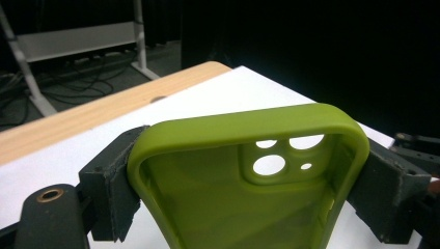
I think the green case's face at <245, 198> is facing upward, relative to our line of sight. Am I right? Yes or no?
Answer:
No
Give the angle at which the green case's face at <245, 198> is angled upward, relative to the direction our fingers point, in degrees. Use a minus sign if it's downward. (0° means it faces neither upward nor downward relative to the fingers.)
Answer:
-12
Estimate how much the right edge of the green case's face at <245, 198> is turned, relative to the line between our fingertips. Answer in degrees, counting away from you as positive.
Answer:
3
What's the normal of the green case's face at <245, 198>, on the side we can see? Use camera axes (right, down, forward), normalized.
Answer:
(0.05, 0.50, -0.86)
